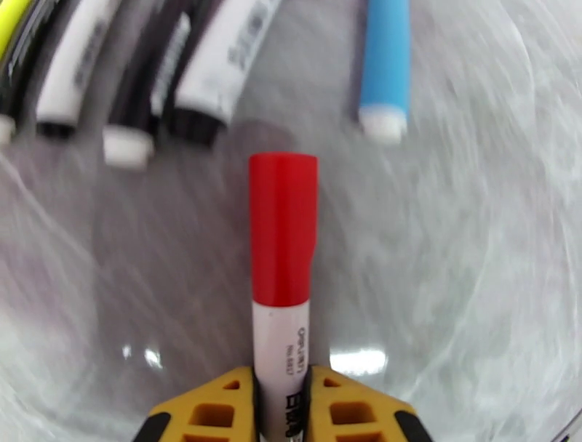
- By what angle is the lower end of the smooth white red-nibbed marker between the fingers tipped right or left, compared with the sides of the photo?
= 2 degrees left.
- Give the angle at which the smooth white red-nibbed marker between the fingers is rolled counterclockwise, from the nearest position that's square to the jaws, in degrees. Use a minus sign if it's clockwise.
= -1
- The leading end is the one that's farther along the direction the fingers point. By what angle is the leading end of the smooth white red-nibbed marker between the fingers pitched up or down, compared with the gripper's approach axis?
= 70 degrees up.
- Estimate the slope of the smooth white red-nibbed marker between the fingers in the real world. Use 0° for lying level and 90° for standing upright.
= 2 degrees.
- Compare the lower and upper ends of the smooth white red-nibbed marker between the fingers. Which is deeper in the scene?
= Lower.
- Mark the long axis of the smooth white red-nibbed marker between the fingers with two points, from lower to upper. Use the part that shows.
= 277,441 and 285,152
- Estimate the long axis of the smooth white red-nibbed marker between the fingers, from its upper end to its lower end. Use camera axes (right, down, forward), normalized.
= x=-0.03, y=0.99, z=0.10
